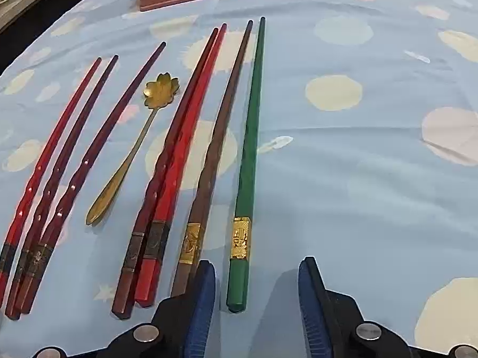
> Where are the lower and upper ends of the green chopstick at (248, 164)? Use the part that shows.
(235, 312) and (262, 17)
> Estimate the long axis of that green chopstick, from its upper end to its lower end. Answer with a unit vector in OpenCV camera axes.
x=-0.09, y=0.79, z=-0.61
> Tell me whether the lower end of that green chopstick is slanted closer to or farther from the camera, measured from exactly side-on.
closer
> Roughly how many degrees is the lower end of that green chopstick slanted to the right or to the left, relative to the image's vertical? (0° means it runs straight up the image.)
left by 5°
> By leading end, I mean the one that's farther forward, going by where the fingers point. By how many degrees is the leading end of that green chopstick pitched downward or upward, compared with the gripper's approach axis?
up by 39°
